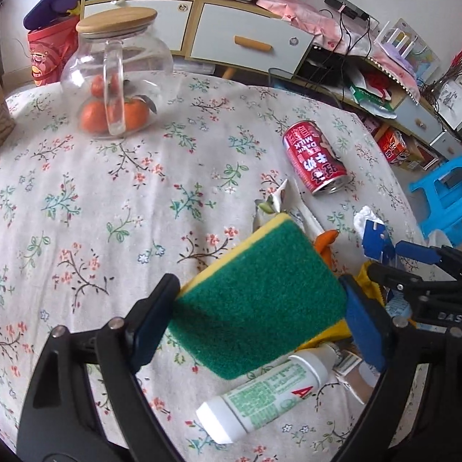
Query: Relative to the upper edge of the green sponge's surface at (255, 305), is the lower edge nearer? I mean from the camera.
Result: no
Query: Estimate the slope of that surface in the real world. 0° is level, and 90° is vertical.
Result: 36 deg
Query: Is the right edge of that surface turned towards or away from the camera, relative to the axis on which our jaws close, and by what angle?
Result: 0 deg
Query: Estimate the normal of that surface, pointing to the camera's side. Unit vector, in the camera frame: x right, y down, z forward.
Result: (-0.10, 0.08, -0.99)
